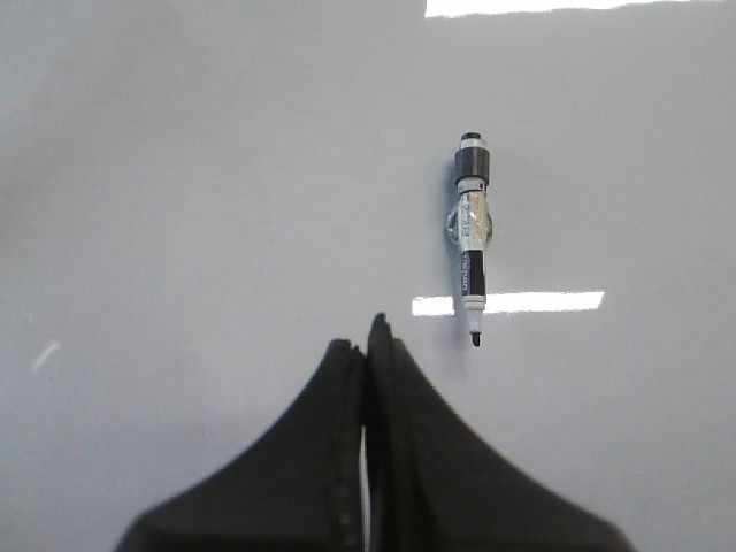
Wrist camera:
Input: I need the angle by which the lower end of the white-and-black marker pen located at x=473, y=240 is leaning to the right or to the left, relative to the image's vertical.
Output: 2° right
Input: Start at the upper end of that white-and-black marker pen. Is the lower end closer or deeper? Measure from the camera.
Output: Closer
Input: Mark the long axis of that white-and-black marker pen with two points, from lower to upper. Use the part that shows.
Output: x=476, y=346 and x=470, y=132
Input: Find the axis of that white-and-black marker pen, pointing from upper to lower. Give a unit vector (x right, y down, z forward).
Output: (-0.01, 0.99, -0.16)
